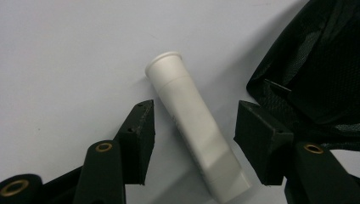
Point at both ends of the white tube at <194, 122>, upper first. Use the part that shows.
<156, 56> and <236, 196>

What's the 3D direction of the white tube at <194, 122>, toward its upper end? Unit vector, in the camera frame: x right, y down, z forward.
[-0.47, -0.84, 0.28]

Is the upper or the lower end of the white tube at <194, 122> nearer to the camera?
The lower end

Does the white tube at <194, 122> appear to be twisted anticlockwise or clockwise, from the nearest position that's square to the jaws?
Anticlockwise

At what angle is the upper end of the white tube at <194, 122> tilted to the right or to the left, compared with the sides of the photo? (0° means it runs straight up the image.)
To the left by 30°

